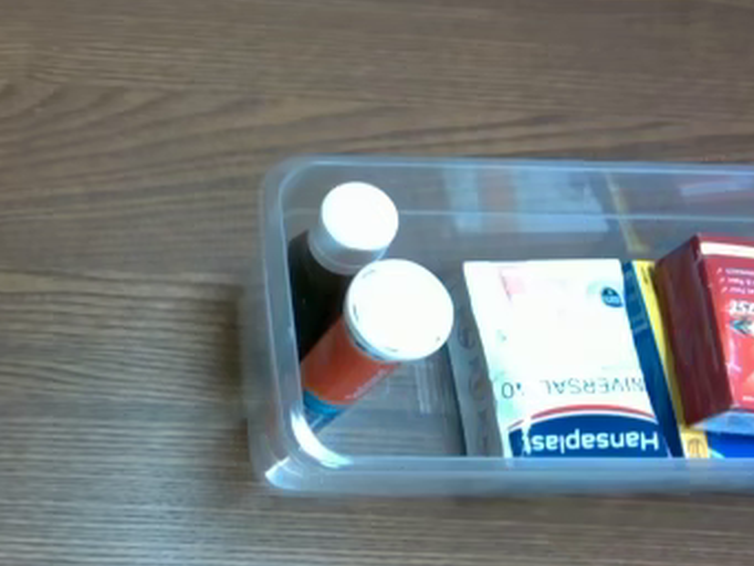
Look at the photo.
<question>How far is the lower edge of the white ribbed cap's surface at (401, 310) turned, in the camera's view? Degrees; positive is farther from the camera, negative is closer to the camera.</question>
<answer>-24</answer>
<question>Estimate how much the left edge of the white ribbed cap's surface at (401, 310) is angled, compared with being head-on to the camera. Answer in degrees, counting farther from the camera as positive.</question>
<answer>-20</answer>
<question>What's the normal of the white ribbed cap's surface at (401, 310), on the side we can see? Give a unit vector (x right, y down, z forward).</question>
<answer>(0.29, -0.42, -0.86)</answer>
